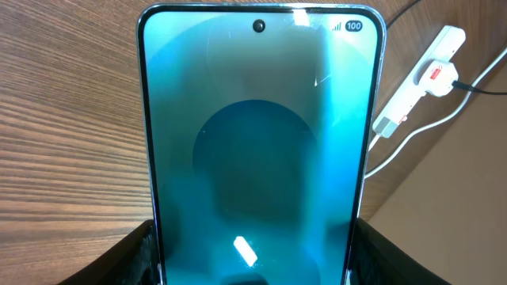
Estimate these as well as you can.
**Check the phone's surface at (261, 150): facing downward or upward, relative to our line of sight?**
downward

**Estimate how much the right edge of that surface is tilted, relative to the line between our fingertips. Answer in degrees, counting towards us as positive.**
-1

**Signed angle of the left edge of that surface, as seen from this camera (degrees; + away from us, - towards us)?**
-2

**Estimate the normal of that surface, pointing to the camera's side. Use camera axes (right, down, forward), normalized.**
[0.01, 0.26, -0.97]

